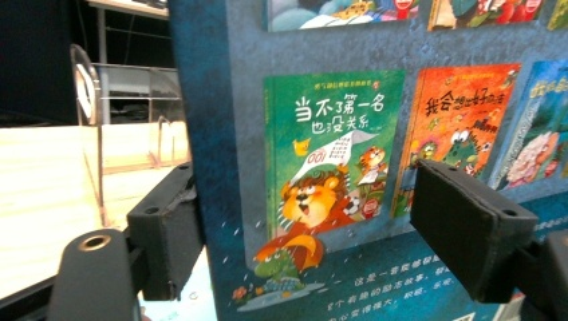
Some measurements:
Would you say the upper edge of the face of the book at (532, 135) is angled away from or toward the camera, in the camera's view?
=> Toward the camera
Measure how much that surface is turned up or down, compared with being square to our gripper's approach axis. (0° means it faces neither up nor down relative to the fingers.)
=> Down by 6°
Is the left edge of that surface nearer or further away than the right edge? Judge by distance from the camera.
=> Nearer
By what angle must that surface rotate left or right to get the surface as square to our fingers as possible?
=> Turn it left by 18°
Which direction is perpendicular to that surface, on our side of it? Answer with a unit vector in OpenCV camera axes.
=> (0.31, 0.37, -0.88)
